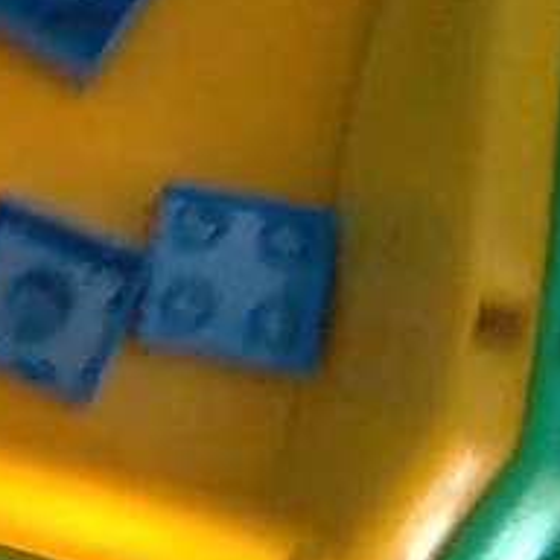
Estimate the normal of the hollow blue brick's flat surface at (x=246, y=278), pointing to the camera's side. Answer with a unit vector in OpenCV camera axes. [0.17, -0.10, -0.98]
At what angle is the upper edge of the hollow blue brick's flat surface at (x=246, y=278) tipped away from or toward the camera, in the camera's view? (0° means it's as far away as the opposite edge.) Away from the camera by 6°
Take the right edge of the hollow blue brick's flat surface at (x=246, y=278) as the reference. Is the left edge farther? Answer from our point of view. No
